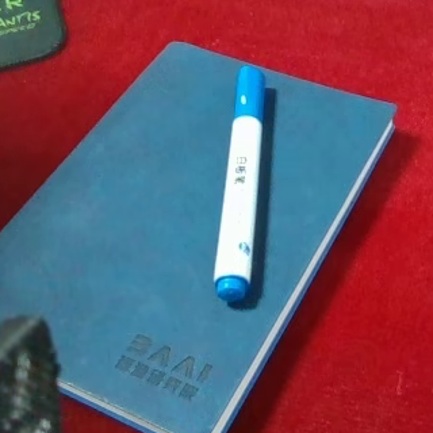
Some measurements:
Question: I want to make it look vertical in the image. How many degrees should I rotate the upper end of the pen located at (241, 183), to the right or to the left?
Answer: turn it to the left by 5°

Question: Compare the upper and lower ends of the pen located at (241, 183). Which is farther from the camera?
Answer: the upper end

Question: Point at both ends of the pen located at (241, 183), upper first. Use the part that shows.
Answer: (251, 66) and (231, 301)

